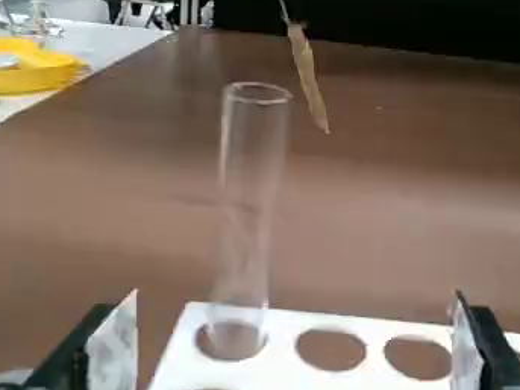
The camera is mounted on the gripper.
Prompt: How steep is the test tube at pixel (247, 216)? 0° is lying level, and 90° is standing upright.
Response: 87°

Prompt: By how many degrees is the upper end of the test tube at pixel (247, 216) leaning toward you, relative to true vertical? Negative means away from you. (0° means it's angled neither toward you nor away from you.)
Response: -3

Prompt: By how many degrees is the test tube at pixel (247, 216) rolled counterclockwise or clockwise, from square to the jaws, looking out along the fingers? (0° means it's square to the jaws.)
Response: 7° CW

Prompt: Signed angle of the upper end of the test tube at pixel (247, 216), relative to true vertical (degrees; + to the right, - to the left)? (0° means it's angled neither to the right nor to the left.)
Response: 0

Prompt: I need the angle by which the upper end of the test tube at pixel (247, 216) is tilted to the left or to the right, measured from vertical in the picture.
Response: 4° right

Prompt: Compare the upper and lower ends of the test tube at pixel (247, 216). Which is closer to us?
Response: Upper

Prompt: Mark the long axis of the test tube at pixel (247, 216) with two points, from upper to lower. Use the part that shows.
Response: (257, 83) and (236, 359)

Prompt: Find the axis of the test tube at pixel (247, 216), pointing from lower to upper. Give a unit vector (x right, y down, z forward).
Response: (0.07, -0.93, -0.36)

